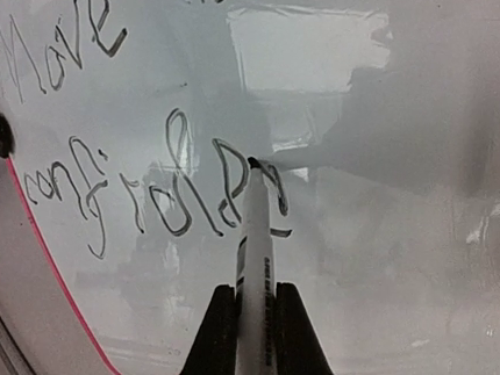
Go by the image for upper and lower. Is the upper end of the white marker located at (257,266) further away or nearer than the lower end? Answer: further away
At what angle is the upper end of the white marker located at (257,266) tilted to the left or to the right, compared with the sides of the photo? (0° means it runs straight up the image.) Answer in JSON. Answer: {"direction": "right", "degrees": 1}
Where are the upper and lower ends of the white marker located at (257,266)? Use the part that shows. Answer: (257,158) and (256,374)
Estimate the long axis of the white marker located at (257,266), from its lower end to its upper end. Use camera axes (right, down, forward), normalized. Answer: x=0.02, y=-0.62, z=0.78
